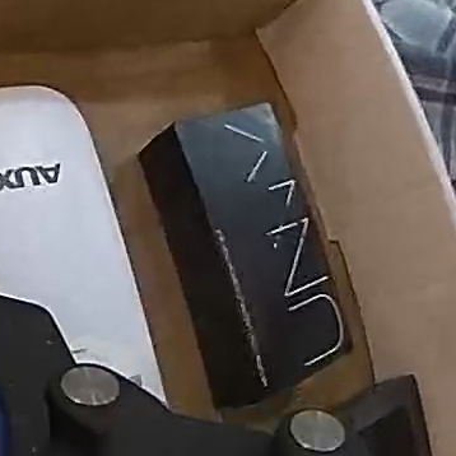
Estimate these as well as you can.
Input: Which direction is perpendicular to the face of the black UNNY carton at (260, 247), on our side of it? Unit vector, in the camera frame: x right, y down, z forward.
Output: [0.58, -0.30, -0.75]
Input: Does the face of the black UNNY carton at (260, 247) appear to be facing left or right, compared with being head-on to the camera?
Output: right
